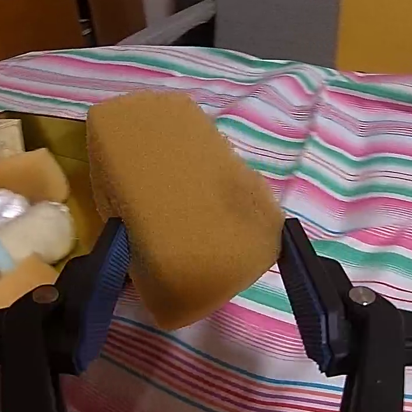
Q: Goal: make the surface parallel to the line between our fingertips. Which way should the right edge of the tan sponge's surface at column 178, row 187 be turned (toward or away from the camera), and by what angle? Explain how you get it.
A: Normal (right, down, forward): x=0.19, y=-0.43, z=-0.88
Line between the fingertips: x=1.00, y=0.00, z=0.02
Result: turn it 10° toward the camera
